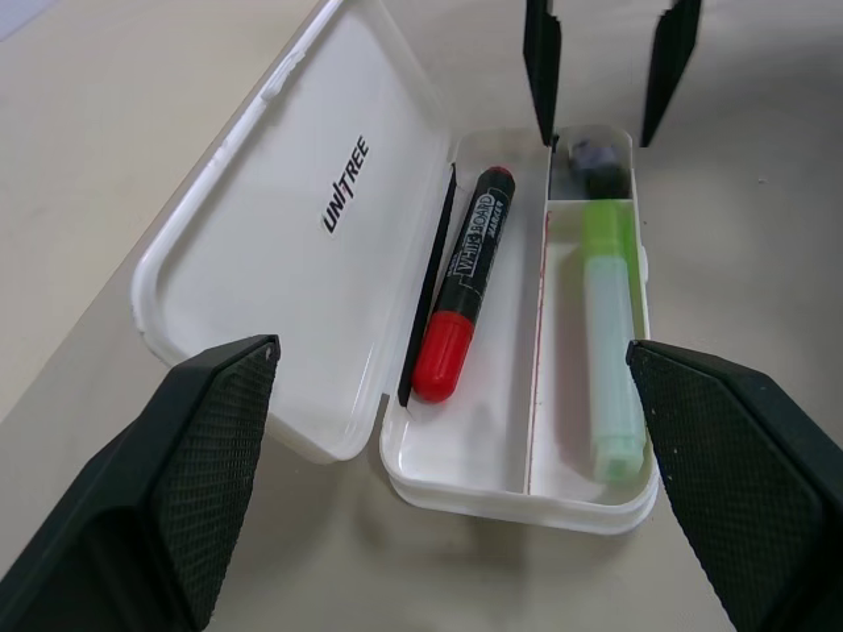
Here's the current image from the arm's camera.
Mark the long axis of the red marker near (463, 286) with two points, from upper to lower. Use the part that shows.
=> (502, 167) and (426, 400)
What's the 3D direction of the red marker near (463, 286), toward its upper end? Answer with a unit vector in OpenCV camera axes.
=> x=0.29, y=-0.79, z=0.54
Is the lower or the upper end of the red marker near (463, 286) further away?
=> upper
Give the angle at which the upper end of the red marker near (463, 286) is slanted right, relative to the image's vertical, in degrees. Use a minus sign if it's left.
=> 18
